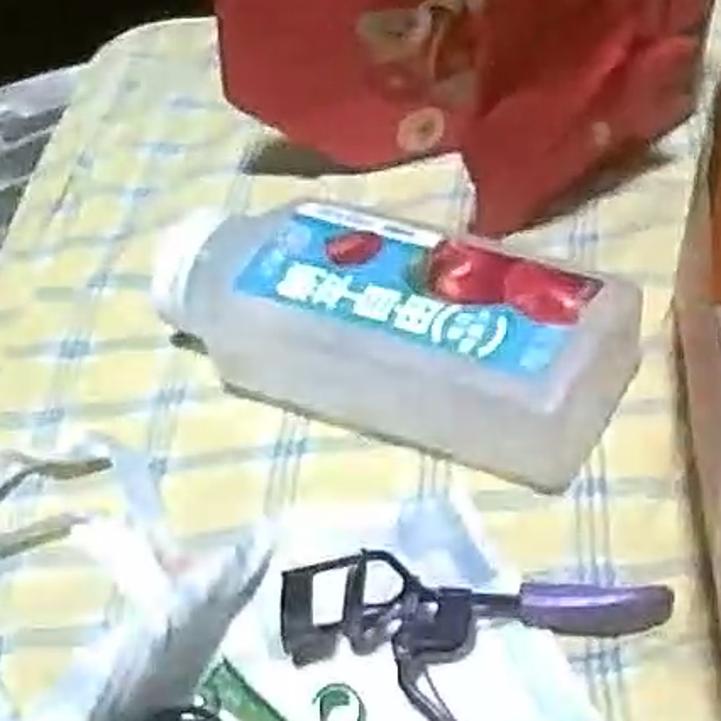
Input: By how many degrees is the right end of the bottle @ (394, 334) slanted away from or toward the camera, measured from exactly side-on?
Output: 28 degrees toward
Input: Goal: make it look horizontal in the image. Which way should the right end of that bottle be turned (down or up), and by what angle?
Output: turn it 18 degrees up
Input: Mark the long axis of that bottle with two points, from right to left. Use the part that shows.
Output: (621, 411) and (170, 266)
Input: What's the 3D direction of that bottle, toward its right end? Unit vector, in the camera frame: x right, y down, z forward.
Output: [0.83, 0.30, -0.47]
